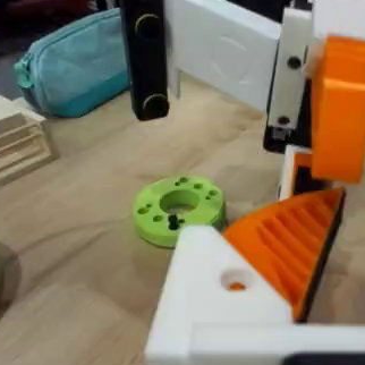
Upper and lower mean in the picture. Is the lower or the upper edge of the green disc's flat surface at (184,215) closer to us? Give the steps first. Normal (right, down, forward): (-0.11, -0.78, -0.61)
Result: lower
